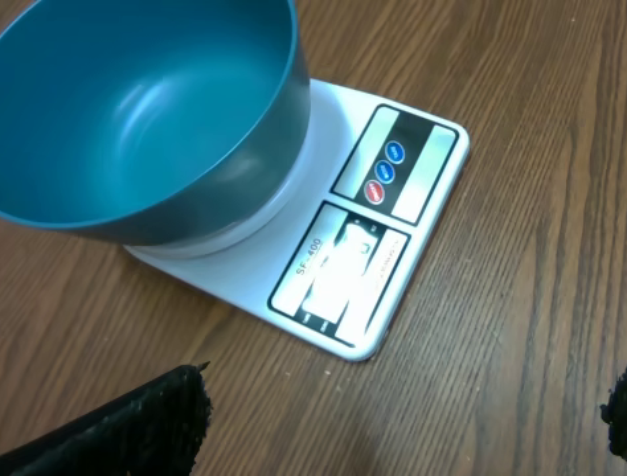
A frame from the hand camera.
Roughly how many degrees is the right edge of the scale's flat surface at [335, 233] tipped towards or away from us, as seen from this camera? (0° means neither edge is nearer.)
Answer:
14 degrees towards us
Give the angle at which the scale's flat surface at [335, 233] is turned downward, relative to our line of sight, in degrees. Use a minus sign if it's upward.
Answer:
-22
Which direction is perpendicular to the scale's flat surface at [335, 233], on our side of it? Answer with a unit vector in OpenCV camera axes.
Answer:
(-0.27, -0.35, -0.90)
